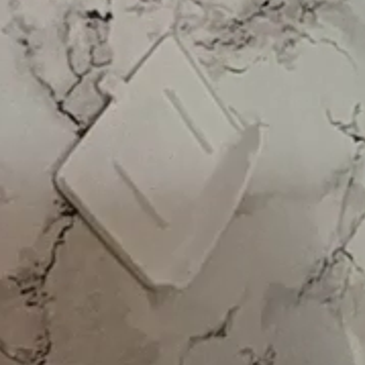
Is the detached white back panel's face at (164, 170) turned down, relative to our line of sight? no
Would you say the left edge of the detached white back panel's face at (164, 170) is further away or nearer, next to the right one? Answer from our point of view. nearer
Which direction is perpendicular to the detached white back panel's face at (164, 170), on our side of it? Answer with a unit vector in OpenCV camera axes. (0.68, -0.17, -0.71)
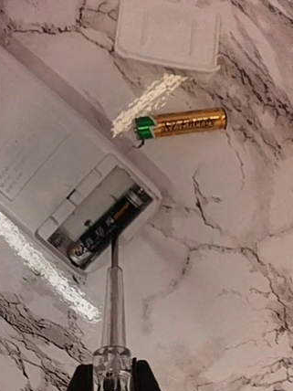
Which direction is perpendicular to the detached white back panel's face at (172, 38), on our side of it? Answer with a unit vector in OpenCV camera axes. (0.16, 0.17, -0.97)
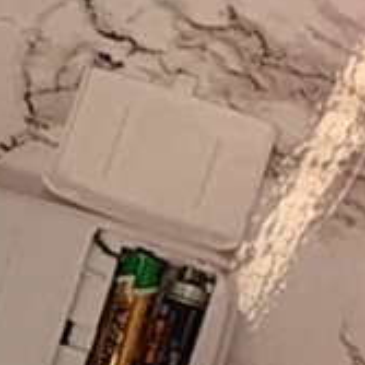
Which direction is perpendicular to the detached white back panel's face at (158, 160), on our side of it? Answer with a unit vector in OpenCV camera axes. (-0.02, -0.22, -0.98)
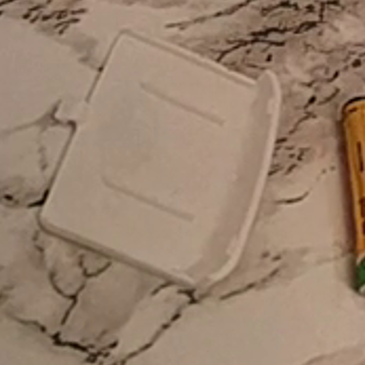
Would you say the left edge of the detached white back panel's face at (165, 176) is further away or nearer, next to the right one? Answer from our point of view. nearer
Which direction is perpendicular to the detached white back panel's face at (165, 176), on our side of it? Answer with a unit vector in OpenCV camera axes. (0.29, -0.43, -0.85)
